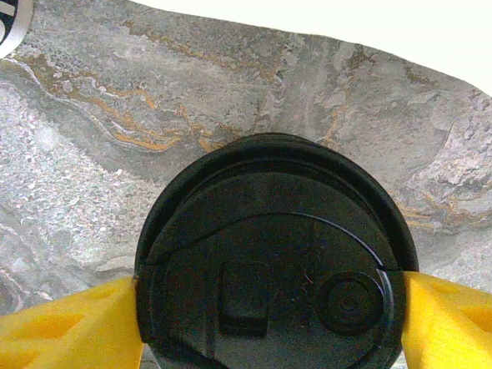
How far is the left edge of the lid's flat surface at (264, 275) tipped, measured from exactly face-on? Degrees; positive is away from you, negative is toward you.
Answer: 2
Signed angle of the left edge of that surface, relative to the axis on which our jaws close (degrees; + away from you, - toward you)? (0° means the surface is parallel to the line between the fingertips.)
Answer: 1
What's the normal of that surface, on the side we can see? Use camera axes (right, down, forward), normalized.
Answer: [-0.09, 0.07, -0.99]
